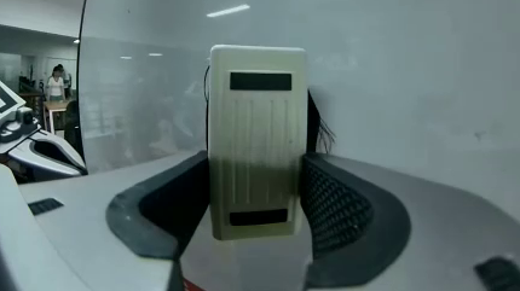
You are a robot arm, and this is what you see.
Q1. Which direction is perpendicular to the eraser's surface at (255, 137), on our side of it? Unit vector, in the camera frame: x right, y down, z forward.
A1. [0.11, 0.31, -0.95]

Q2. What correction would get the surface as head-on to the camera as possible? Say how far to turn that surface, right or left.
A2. turn it 5 degrees left

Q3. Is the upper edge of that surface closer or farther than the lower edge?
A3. closer

